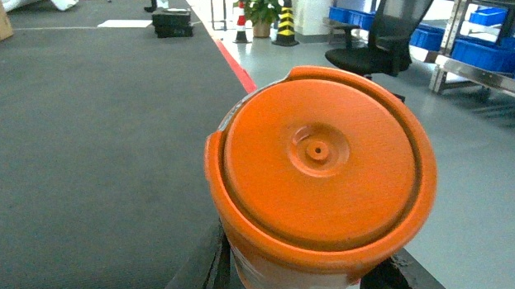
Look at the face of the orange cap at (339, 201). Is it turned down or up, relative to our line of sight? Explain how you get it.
Normal (right, down, forward): x=-0.01, y=-0.35, z=-0.94
Result: up
